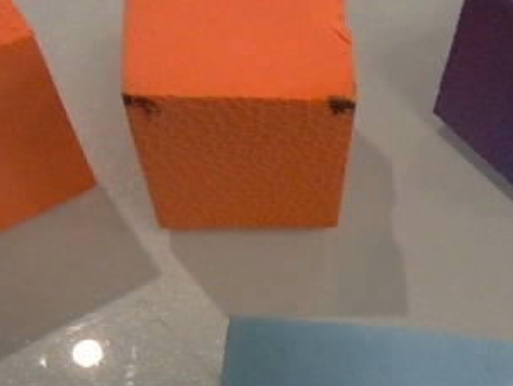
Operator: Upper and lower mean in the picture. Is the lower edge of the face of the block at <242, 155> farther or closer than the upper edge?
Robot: farther
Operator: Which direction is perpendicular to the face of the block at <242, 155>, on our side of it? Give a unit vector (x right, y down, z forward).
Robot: (0.02, 0.82, -0.57)
